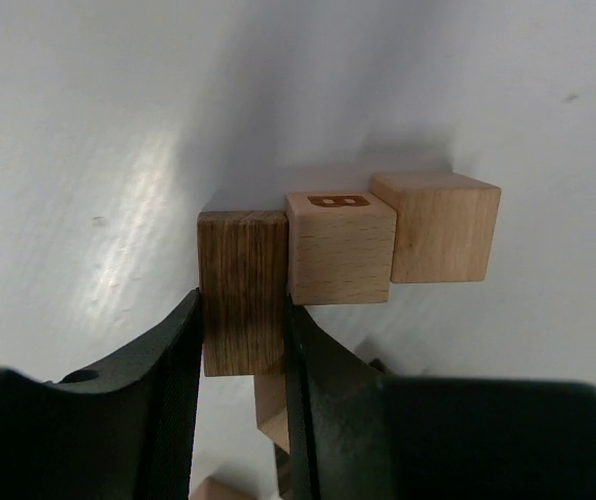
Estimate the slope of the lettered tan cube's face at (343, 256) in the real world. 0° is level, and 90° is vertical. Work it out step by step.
Normal (right, down, forward): [0.07, 0.31, -0.95]
Up: [0.13, 0.33, -0.93]
Result: 4 degrees
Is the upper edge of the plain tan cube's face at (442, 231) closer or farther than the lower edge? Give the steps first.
Normal (right, down, forward): [0.06, 0.30, -0.95]
Result: closer
